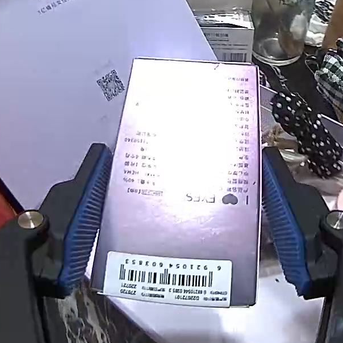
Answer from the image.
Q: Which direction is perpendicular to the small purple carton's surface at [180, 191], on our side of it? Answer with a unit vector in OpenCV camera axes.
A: [-0.03, -0.30, -0.95]
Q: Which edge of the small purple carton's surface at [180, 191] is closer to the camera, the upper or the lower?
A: lower
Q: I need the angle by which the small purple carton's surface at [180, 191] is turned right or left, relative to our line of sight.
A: 0°
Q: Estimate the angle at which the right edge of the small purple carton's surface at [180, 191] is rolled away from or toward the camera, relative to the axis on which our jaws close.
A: 1° toward
